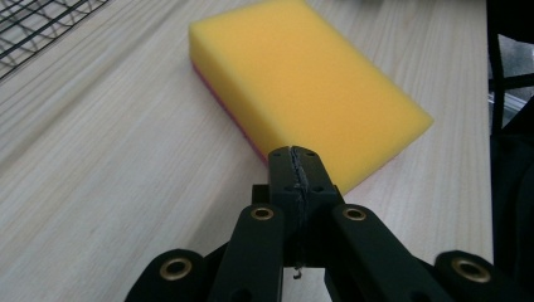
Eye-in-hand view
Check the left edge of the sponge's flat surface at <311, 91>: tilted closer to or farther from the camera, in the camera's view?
Closer.
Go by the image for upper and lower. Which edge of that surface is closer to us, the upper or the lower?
Lower.
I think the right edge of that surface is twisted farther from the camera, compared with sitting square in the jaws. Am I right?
Yes.
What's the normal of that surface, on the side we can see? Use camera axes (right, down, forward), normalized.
[0.15, -0.43, -0.89]
